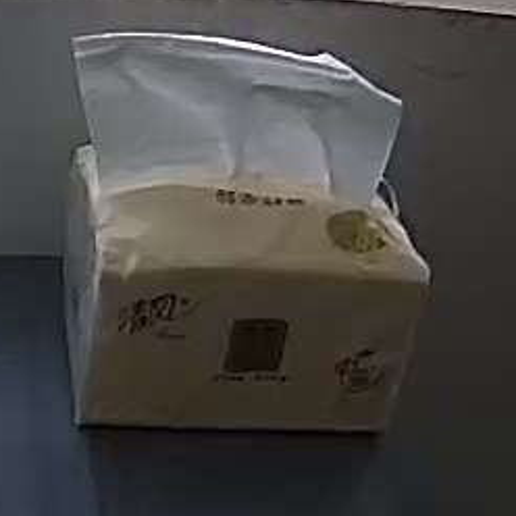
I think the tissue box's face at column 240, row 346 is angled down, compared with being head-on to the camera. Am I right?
Yes.
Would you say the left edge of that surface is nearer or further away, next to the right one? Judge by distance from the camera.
Nearer.
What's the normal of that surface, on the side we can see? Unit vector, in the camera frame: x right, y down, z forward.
[0.22, 0.51, -0.83]
